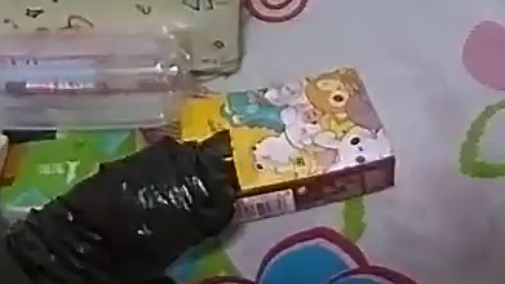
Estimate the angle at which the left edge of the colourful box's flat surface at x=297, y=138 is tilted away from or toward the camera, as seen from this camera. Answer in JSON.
{"direction": "away", "degrees": 5}

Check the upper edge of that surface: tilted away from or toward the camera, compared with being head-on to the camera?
away

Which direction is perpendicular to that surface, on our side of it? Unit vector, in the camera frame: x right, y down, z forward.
x=-0.12, y=-0.44, z=-0.89

